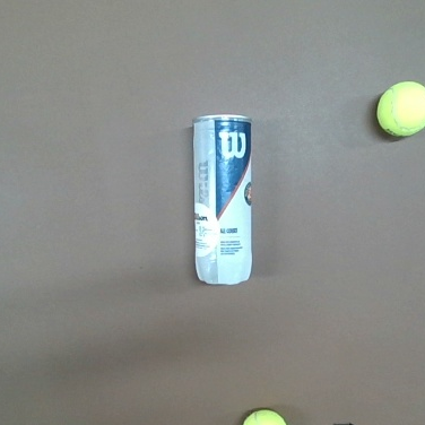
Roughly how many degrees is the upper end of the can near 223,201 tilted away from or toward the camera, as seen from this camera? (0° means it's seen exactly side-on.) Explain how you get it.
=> Ends: upper 219,114; lower 227,284
Axis, lower to upper (right, down, forward): x=-0.05, y=-1.00, z=-0.08
Result: 3 degrees toward
